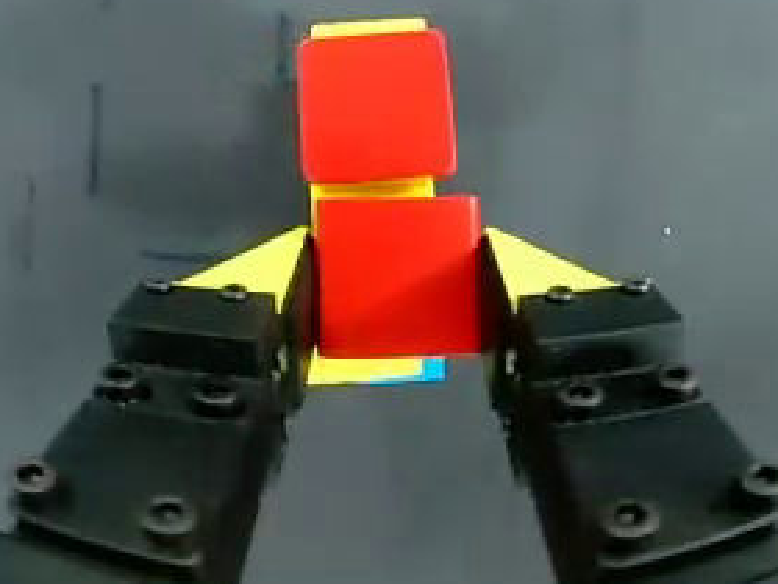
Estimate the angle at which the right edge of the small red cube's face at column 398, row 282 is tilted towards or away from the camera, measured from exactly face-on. 0°
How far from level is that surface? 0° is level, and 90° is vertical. 10°
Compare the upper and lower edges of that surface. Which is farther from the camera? lower
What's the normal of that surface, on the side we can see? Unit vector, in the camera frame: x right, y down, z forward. x=-0.01, y=0.25, z=-0.97
